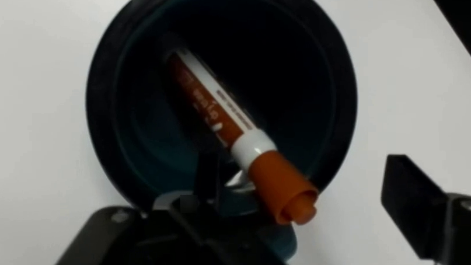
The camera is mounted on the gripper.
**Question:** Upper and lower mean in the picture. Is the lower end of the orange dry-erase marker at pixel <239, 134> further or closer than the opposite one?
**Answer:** closer

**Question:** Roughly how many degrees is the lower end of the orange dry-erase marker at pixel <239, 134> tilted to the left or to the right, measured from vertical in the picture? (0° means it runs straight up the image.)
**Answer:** 40 degrees right

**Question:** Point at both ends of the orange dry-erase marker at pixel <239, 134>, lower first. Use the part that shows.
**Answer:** <310, 220> and <170, 51>

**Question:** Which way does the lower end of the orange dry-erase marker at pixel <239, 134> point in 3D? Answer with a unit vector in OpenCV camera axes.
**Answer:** [0.51, 0.62, -0.59]

